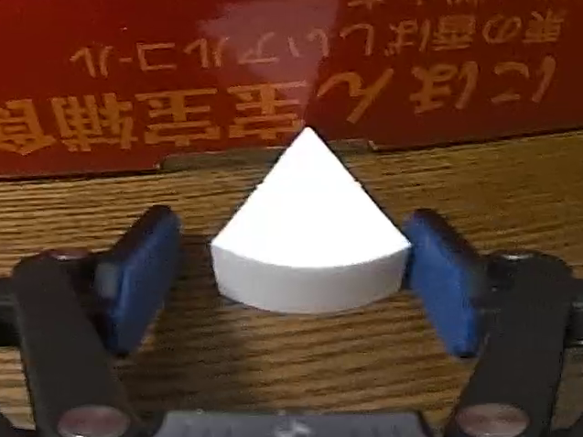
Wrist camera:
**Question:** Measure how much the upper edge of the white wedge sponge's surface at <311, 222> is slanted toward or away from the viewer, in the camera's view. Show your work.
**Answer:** Normal (right, down, forward): x=-0.05, y=-0.66, z=-0.75
Result: 41 deg away from the viewer

